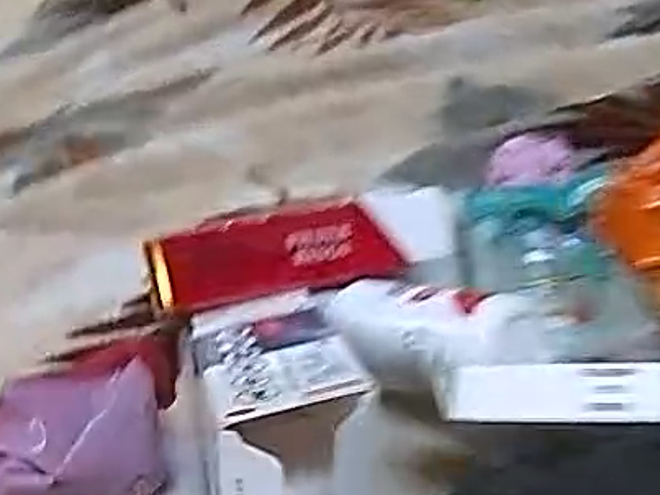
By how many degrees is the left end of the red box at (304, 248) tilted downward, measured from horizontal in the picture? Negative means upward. 11
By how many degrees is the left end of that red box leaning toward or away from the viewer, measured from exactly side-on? Toward by 2°
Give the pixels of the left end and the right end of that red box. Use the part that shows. (149, 282) and (459, 220)
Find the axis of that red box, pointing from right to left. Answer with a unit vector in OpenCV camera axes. x=-0.98, y=0.20, z=-0.06
